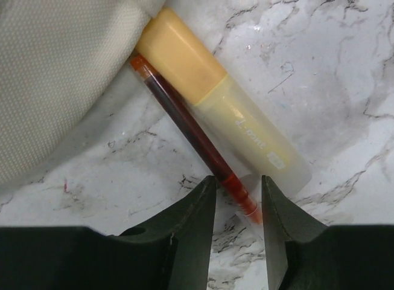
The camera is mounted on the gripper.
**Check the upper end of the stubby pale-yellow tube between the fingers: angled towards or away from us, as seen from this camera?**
towards

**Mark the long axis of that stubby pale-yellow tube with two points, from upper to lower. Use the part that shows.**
(148, 22) and (301, 188)

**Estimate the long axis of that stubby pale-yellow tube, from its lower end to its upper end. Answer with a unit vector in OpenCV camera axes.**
(-0.70, -0.67, -0.26)

